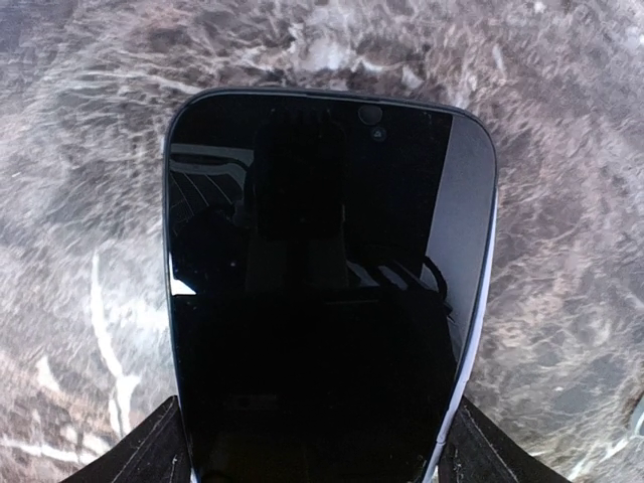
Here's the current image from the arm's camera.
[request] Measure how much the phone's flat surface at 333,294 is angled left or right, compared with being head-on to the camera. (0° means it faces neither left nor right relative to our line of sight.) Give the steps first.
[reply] Normal (right, down, forward): [0.02, 0.07, -1.00]
Result: 3 deg right
